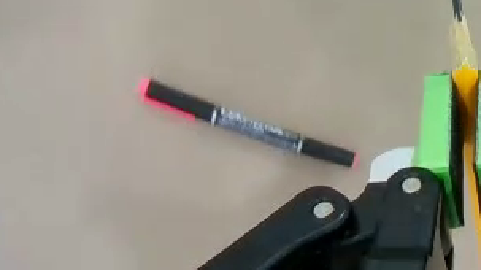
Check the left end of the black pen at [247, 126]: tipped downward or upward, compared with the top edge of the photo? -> Upward
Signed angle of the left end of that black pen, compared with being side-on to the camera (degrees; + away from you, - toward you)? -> 2
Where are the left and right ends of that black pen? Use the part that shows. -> [140, 86] and [355, 160]
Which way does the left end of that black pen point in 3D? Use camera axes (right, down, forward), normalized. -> x=-0.95, y=-0.30, z=0.03
